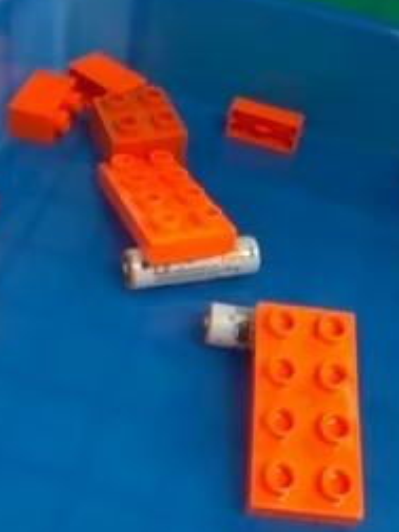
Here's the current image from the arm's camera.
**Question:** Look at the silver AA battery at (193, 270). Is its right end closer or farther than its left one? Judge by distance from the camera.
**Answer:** farther

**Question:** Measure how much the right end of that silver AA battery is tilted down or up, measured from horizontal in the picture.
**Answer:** up by 9 degrees

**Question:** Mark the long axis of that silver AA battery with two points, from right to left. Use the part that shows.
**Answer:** (260, 260) and (125, 280)

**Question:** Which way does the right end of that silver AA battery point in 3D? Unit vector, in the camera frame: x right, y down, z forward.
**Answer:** (0.93, -0.14, 0.33)

